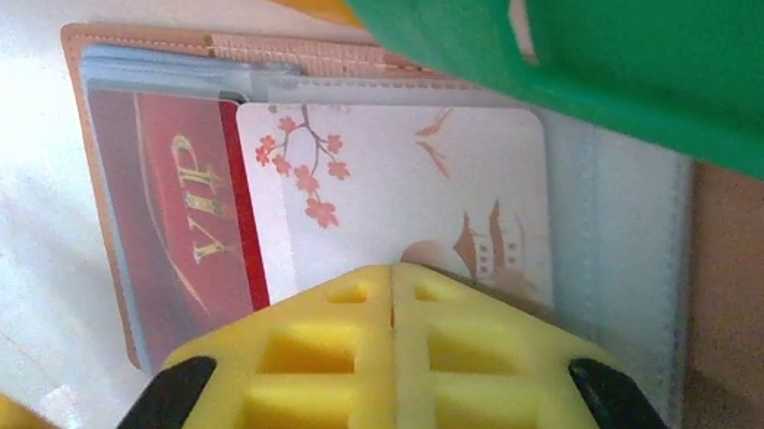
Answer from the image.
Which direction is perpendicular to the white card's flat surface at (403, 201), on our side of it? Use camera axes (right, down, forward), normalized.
(-0.47, 0.39, -0.79)
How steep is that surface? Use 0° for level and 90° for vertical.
8 degrees
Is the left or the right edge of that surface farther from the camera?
left
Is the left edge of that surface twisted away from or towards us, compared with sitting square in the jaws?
away
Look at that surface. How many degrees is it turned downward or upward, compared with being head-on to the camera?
25 degrees down
